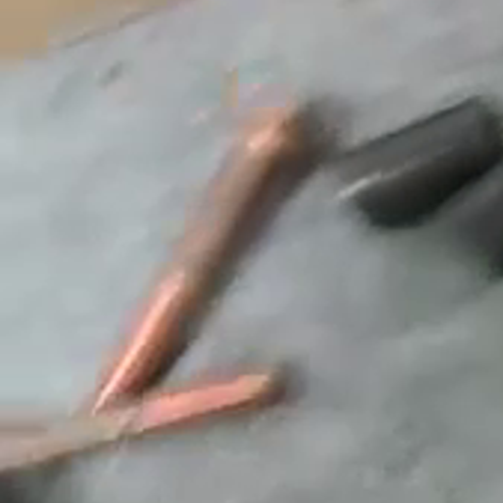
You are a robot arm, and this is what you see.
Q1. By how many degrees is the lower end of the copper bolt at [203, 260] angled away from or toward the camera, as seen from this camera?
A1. 2° toward the camera

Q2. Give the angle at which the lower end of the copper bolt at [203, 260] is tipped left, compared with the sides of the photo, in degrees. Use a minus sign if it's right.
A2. 31

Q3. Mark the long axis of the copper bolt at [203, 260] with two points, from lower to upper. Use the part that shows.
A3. [108, 415] and [295, 110]

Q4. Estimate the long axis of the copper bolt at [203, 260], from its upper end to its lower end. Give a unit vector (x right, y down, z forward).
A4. [-0.49, 0.87, -0.05]

